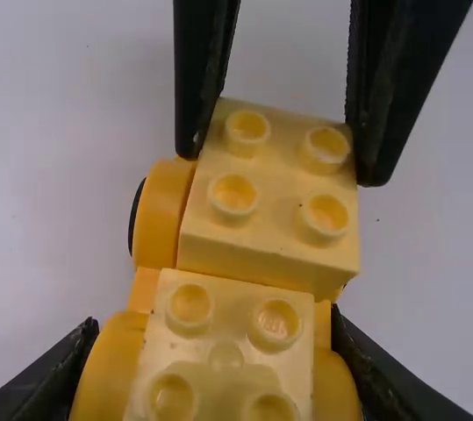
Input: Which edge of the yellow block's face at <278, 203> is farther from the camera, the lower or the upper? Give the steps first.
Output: Normal (right, down, forward): [0.13, -0.42, -0.90]
Result: upper
